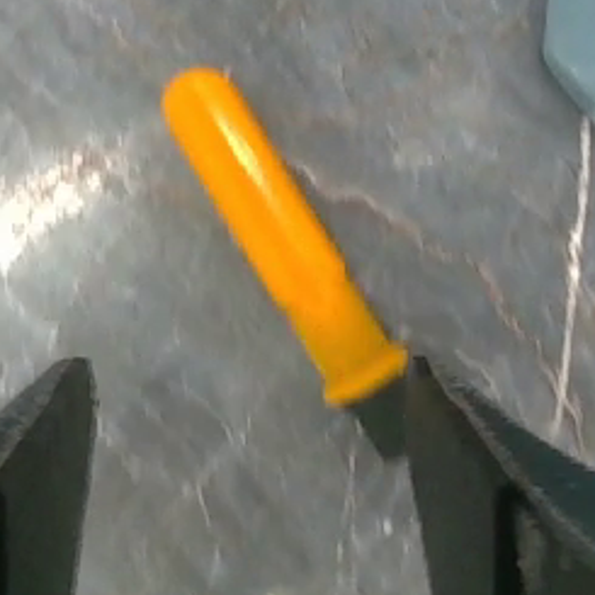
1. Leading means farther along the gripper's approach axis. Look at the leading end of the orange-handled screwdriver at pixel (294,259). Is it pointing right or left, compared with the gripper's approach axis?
Left.
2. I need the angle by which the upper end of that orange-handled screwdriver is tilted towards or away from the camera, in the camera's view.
Towards by 2°.
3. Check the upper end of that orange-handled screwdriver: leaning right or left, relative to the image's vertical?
Left.
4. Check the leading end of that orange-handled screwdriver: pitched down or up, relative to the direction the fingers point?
Up.
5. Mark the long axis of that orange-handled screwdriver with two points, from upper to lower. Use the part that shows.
(180,75) and (408,445)
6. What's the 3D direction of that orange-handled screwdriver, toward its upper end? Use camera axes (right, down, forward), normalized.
x=-0.52, y=-0.85, z=-0.07
